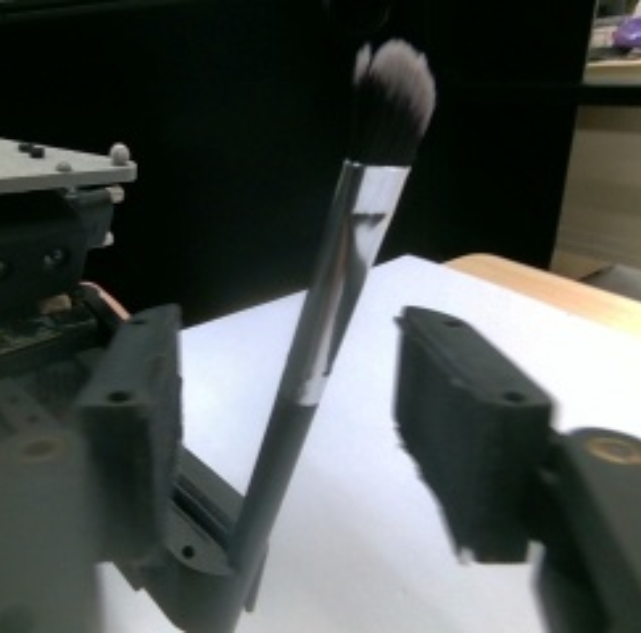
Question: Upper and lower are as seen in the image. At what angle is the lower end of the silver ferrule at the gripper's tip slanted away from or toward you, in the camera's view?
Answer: away by 23°

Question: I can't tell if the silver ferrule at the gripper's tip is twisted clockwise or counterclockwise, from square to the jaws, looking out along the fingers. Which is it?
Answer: CW

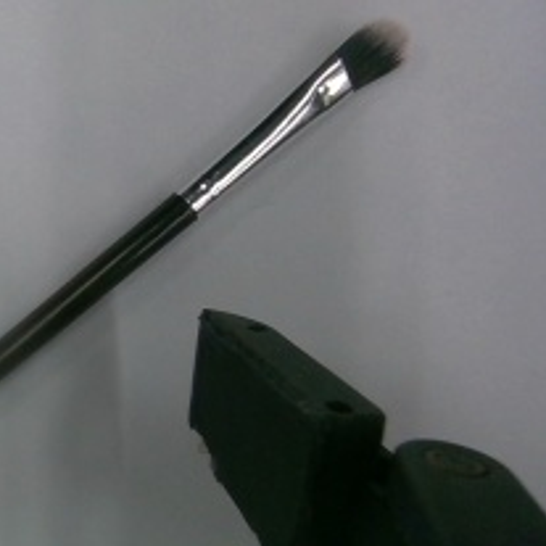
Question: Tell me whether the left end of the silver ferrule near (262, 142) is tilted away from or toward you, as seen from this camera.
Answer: toward

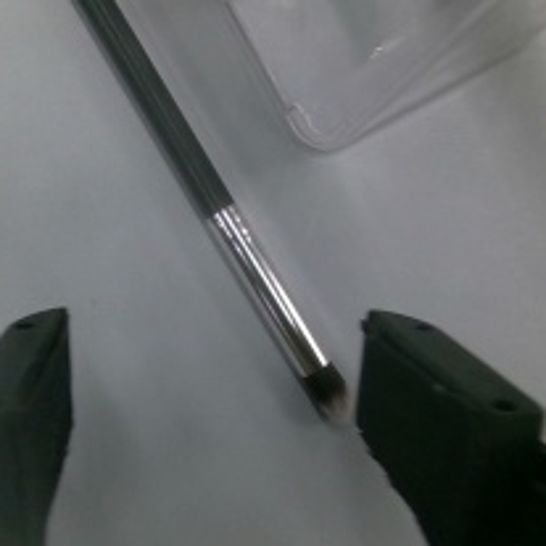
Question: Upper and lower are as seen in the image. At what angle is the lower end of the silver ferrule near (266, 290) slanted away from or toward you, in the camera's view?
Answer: away by 2°

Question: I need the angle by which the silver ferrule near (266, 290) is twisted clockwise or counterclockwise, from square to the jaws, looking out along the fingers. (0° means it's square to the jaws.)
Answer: CCW by 32°

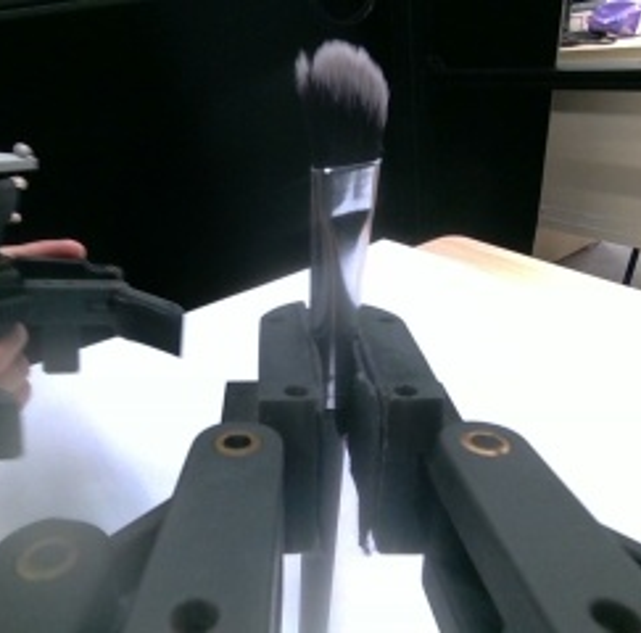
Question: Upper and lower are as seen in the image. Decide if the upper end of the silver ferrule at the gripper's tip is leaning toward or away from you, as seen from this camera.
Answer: toward

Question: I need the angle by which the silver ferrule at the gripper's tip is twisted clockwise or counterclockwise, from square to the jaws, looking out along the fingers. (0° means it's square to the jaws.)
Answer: CW by 2°

